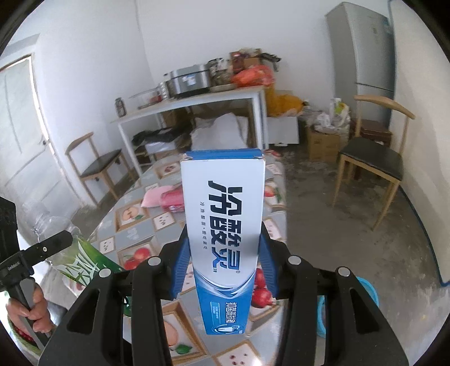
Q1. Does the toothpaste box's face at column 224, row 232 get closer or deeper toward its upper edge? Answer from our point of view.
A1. Closer.

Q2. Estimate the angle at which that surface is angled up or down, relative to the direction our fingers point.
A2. 0°.

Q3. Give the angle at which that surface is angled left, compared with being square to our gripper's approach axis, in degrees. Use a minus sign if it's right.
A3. 1

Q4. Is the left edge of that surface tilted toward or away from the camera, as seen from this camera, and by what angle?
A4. 1° away from the camera.

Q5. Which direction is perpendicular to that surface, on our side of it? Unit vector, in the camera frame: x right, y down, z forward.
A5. (-0.01, 0.24, -0.97)

